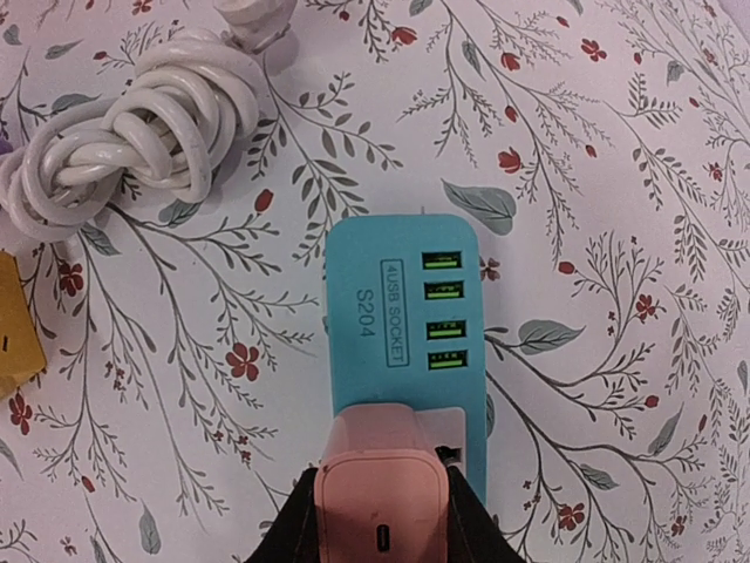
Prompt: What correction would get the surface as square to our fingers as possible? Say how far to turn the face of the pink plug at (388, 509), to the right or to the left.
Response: turn it 3 deg left

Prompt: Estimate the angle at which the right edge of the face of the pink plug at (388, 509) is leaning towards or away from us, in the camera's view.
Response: 4 deg away

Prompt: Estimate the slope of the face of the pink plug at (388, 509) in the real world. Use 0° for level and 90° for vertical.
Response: 3 deg

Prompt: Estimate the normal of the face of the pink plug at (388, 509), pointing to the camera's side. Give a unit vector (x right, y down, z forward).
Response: x=0.04, y=-0.09, z=-1.00

